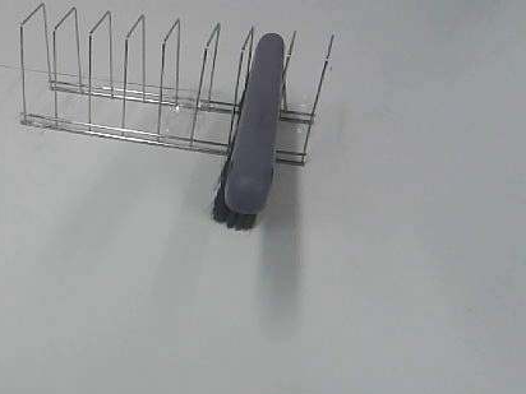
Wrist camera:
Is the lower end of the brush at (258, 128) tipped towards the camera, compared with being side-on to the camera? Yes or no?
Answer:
Yes
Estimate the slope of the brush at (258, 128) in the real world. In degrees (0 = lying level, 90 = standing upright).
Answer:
5 degrees
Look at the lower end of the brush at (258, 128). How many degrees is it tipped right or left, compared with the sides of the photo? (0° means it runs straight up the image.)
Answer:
Left by 10 degrees
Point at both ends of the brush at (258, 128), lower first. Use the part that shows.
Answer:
(243, 215) and (274, 33)
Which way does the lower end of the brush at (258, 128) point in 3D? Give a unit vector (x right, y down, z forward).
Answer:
[-0.06, 0.52, -0.86]
